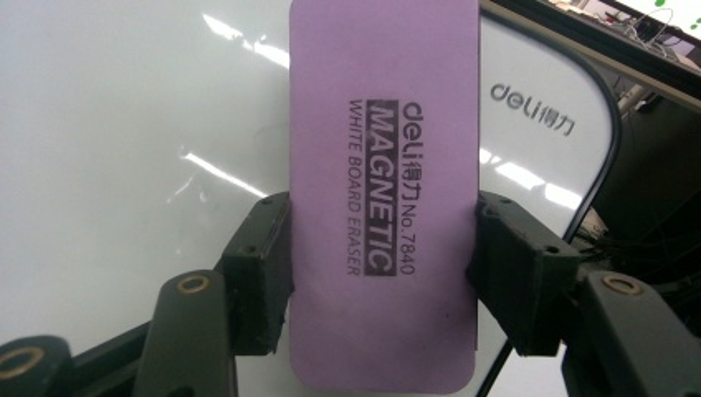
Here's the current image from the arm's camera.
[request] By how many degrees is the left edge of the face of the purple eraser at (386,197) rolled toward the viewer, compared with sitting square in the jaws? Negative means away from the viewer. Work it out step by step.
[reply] Normal (right, down, forward): x=-0.06, y=0.09, z=-0.99
Line between the fingertips: x=1.00, y=0.01, z=0.01
Result: -4
